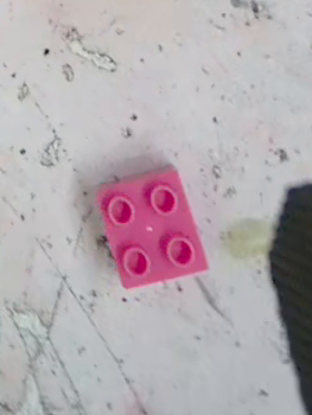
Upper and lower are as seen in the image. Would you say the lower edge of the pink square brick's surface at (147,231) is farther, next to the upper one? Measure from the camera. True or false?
true

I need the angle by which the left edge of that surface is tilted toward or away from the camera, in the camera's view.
toward the camera by 5°

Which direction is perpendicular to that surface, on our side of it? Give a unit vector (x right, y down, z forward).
x=0.10, y=0.14, z=-0.99

